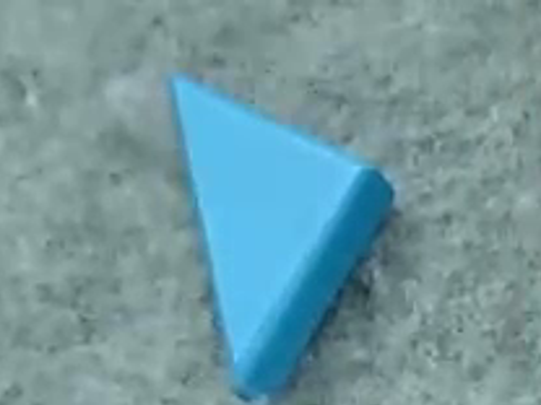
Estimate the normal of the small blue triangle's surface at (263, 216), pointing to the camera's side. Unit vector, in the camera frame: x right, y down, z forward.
x=-0.47, y=-0.44, z=-0.77
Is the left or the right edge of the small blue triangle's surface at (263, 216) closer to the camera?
right
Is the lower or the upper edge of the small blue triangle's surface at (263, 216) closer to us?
lower
